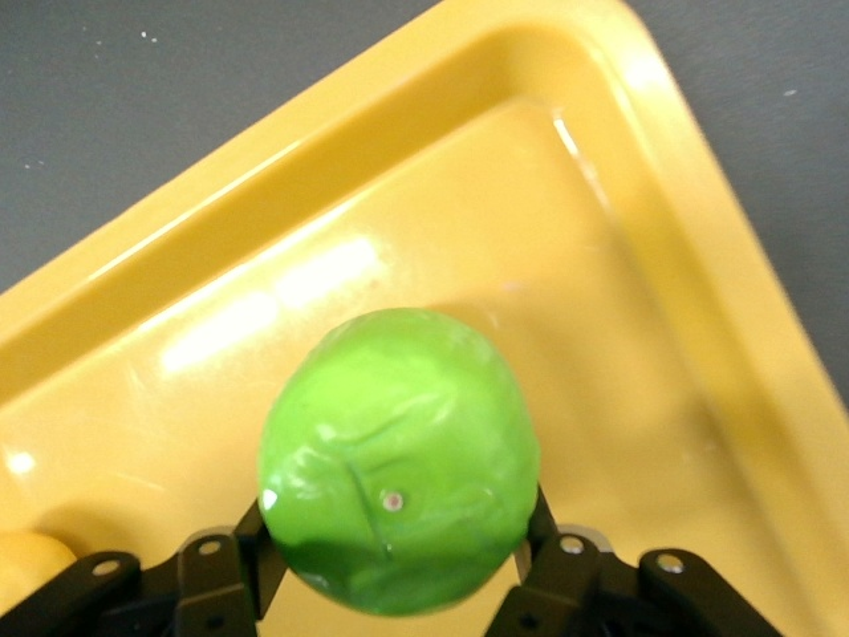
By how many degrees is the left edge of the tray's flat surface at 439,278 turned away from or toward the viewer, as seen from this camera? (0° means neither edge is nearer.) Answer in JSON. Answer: {"direction": "away", "degrees": 9}
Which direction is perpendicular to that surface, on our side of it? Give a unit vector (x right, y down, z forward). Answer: (-0.18, 0.07, -0.98)
